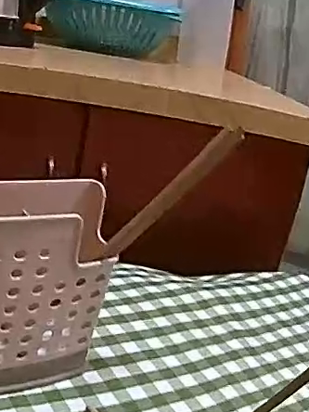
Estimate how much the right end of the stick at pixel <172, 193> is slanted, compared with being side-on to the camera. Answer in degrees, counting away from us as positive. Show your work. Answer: Ends: right <240, 128>; left <102, 256>
Axis, left to right (right, down, forward): x=0.71, y=-0.62, z=-0.33
Result: -18
